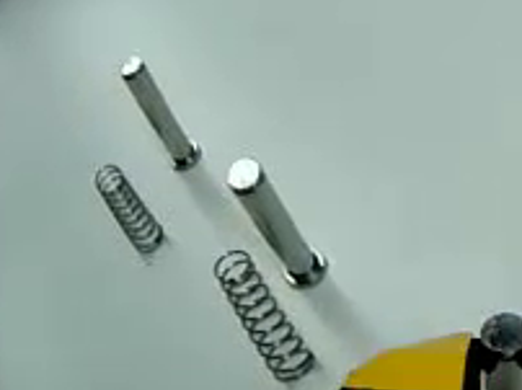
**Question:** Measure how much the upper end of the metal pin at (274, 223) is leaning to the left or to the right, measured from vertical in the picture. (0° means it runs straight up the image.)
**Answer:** 32 degrees to the left

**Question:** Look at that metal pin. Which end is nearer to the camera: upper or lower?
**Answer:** The upper end

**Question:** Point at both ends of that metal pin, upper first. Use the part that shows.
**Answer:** (237, 160) and (315, 284)

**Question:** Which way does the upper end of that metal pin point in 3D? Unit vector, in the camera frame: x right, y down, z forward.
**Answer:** x=-0.36, y=-0.59, z=-0.72

